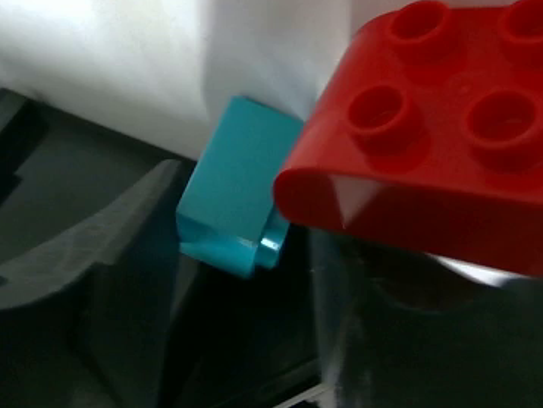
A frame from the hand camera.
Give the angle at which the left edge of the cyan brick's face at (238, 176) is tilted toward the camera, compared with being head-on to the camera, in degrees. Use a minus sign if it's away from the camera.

-6

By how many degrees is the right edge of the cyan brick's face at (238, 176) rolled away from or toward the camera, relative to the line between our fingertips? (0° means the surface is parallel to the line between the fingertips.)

Toward the camera by 3°

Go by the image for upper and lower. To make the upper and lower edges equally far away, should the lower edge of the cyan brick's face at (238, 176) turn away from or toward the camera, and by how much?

Turn it away from the camera by 20°

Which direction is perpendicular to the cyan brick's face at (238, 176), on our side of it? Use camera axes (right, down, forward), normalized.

(-0.06, -0.29, -0.95)

